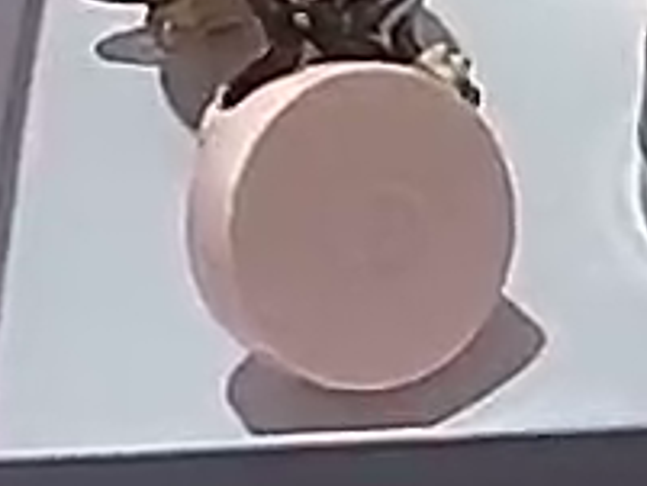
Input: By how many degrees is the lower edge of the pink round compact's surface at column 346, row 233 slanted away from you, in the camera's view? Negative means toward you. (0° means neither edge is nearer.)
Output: 6
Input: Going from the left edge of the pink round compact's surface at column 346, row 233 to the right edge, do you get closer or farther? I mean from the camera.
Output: Farther.
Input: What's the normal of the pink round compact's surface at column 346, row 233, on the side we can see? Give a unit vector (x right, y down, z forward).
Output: [0.38, 0.11, -0.92]
